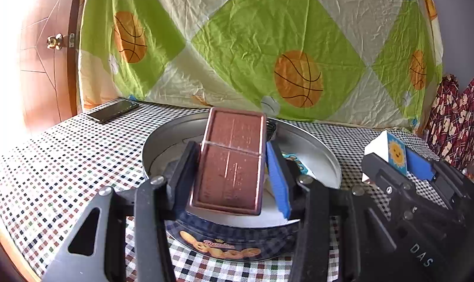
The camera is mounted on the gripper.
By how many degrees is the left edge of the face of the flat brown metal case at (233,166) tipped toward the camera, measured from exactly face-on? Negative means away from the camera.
5
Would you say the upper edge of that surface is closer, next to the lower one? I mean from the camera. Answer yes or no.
no
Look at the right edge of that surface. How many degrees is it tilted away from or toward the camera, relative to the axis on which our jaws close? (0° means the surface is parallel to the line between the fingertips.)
away by 4 degrees
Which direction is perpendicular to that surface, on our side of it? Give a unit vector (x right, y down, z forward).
x=0.11, y=-0.42, z=-0.90
